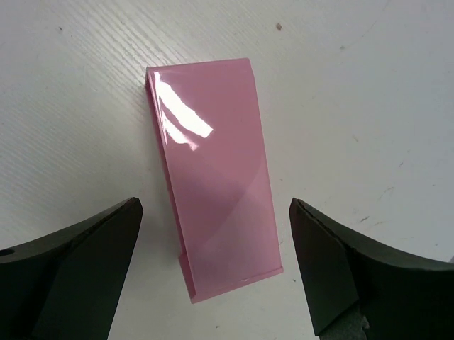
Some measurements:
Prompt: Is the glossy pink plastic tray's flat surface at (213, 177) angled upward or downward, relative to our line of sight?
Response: down

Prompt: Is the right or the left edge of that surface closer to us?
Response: left

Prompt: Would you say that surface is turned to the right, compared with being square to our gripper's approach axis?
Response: yes

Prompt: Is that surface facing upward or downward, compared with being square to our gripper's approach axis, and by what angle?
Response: 42° up

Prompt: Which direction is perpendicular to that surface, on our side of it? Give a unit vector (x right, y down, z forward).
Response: [0.29, 0.13, -0.95]

